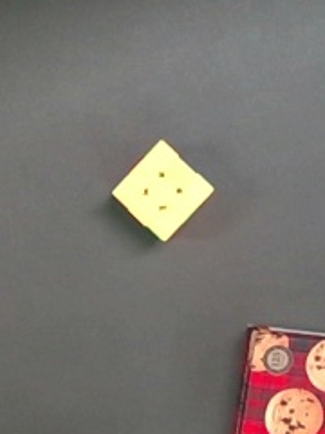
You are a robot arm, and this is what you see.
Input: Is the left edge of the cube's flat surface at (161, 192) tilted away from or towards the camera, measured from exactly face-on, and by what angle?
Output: towards by 4°
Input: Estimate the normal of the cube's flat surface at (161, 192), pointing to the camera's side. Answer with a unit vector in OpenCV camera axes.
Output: [0.07, 0.00, -1.00]
